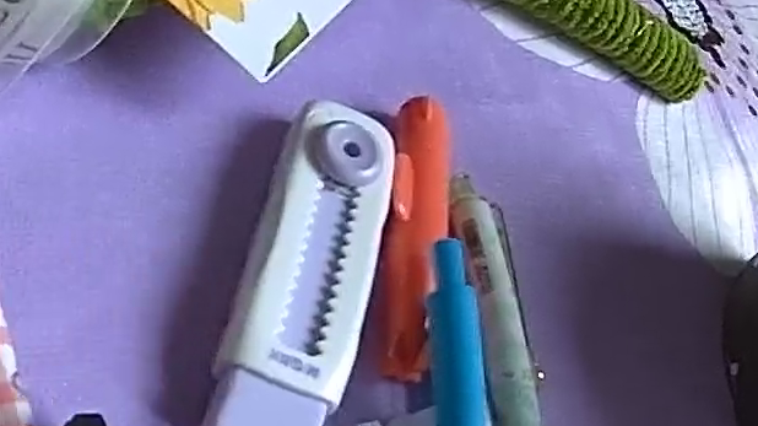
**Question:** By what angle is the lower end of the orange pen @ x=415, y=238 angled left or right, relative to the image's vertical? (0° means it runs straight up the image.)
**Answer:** 6 deg left.

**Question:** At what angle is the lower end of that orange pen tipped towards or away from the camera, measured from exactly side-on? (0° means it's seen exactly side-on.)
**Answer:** 29 deg towards.

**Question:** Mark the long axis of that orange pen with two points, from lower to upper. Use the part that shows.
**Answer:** x=395, y=380 and x=424, y=96

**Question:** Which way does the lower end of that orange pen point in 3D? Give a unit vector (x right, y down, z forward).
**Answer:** (-0.11, 0.86, -0.50)

